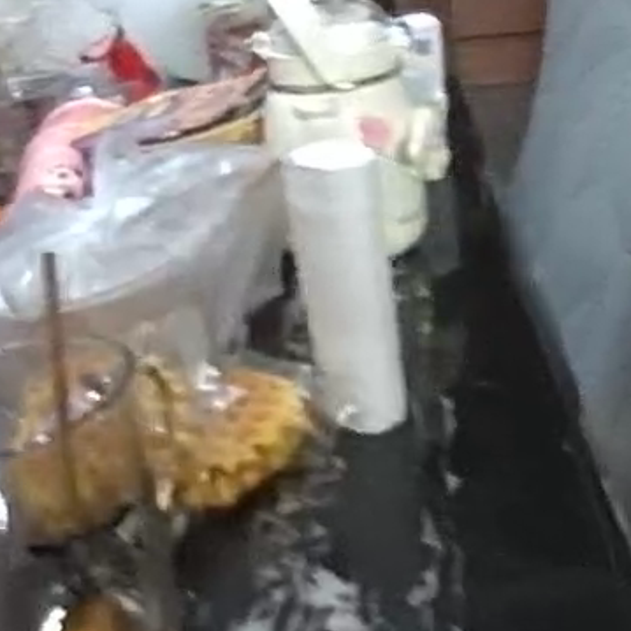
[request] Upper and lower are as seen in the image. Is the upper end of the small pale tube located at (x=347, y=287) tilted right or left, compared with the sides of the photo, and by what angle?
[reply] 10 deg left.
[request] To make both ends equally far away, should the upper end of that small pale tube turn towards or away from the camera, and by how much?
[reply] Turn it 23 deg away from the camera.
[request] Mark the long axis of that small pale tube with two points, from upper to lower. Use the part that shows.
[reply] (x=322, y=140) and (x=374, y=434)
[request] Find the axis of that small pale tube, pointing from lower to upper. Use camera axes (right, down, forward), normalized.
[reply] x=-0.18, y=-0.89, z=-0.41
